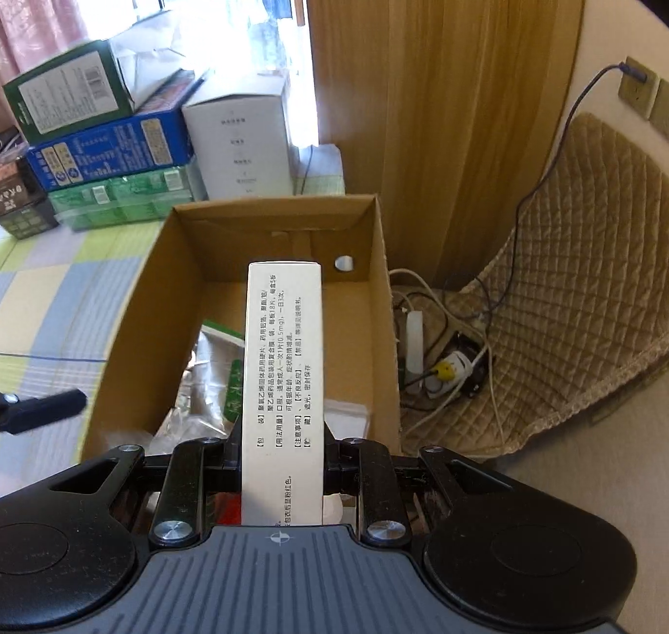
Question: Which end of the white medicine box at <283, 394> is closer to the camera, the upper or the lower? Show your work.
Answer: Ends: lower <283, 526>; upper <283, 261>
Axis, upper to lower (right, down, forward): [0.05, 0.92, -0.38]
Result: Lower

